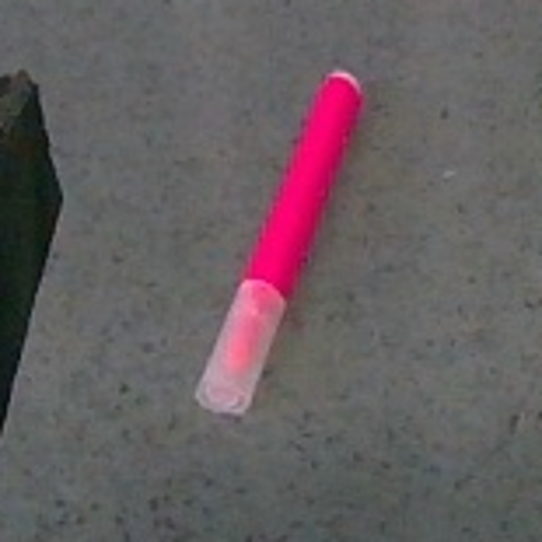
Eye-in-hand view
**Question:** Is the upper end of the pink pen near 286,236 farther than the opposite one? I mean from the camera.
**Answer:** Yes.

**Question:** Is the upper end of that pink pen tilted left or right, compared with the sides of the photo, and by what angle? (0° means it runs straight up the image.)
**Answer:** Right by 21 deg.

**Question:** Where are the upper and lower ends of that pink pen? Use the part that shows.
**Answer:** 349,73 and 218,412

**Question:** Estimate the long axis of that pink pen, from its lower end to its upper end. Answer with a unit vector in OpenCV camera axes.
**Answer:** [0.29, -0.75, 0.59]

